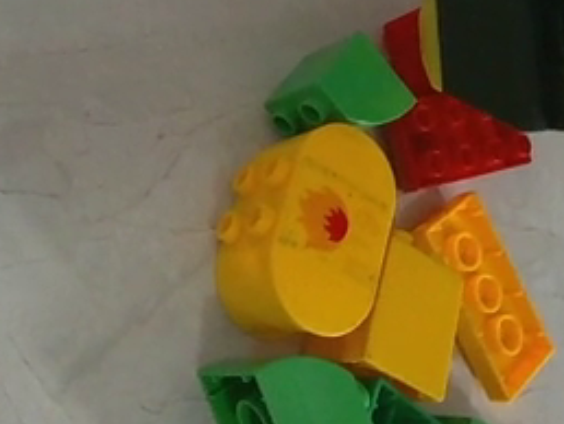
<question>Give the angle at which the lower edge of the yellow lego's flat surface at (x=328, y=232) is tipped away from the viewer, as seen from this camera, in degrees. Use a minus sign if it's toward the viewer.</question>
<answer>-10</answer>
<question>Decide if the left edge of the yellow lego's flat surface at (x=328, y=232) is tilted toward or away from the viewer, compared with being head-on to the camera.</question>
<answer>Toward</answer>
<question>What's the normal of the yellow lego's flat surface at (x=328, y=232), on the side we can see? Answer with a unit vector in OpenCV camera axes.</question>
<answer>(0.55, -0.15, -0.82)</answer>
